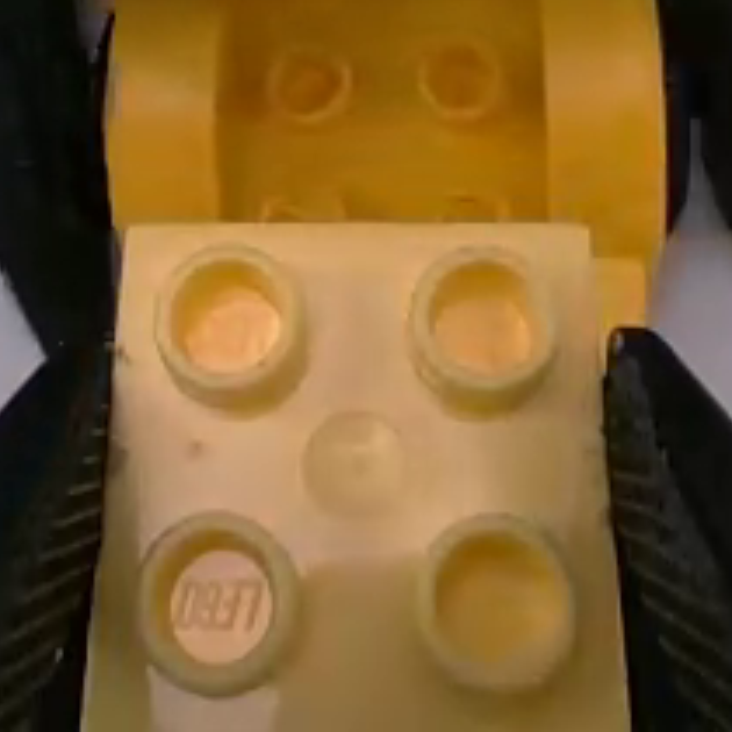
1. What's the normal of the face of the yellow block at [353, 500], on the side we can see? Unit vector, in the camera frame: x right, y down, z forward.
(-0.01, -0.21, -0.98)
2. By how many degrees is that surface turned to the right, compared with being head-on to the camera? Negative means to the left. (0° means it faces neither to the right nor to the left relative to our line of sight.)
-1
